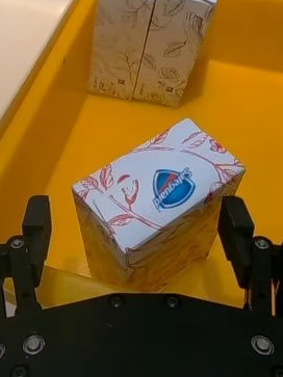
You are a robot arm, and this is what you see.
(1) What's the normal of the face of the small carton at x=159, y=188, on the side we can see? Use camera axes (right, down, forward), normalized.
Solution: [0.06, -0.45, -0.89]
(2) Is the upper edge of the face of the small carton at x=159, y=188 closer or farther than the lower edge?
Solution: farther
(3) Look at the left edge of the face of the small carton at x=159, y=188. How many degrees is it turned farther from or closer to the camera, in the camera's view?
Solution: closer by 6°
